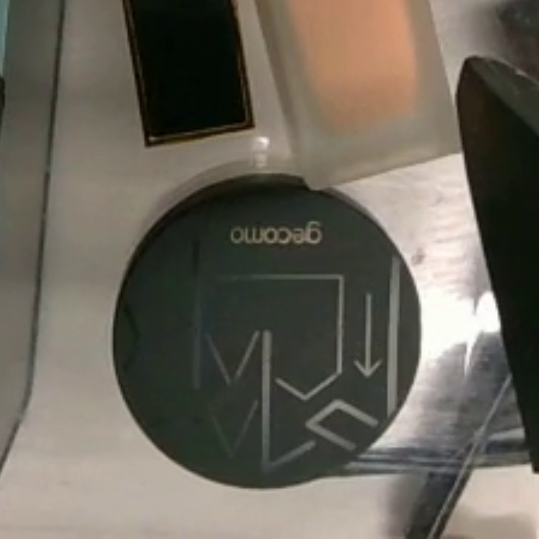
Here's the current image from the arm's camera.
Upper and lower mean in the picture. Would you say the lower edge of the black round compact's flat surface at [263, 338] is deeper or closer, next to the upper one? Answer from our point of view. Deeper
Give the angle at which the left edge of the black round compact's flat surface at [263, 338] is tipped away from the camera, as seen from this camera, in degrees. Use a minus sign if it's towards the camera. -3
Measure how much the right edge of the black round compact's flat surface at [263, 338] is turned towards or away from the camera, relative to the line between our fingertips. 4° away from the camera
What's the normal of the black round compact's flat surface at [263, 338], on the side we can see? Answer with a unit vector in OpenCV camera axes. [0.05, 0.33, -0.94]
